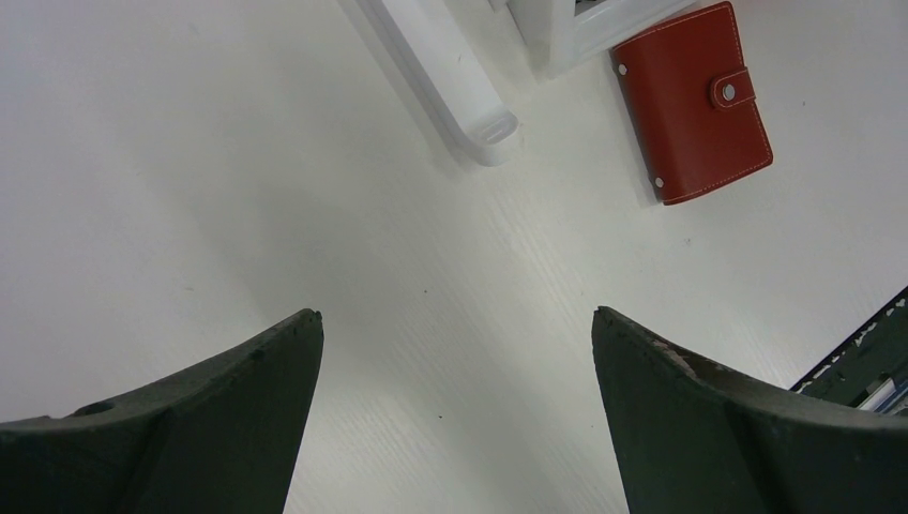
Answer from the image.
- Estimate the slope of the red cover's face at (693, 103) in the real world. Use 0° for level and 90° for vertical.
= 4°
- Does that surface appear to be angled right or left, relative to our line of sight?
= right
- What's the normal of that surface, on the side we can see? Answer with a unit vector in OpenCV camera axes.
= x=0.17, y=0.10, z=-0.98
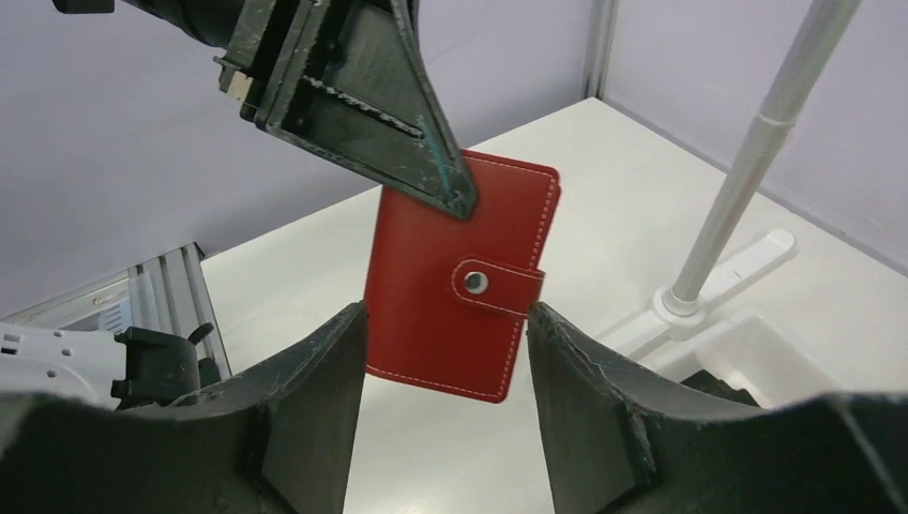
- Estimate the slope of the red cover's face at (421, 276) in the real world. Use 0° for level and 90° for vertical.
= 50°
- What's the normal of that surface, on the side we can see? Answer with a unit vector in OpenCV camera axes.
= x=-0.15, y=0.13, z=-0.98
